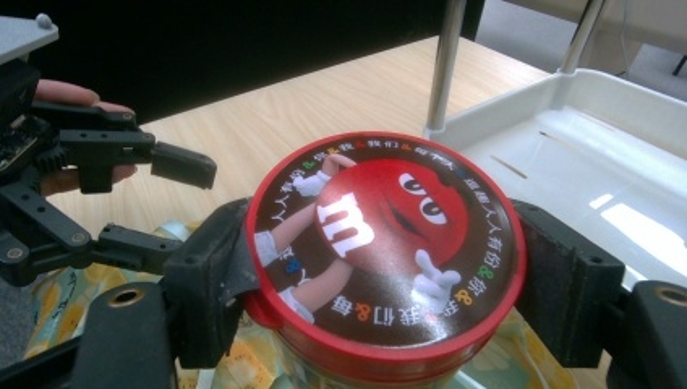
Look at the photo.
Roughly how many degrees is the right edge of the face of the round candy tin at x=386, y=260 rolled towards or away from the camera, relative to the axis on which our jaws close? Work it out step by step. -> Normal (right, down, forward): [0.04, -0.64, -0.77]
Line between the fingertips: [1.00, 0.01, 0.01]
Result: away by 2 degrees
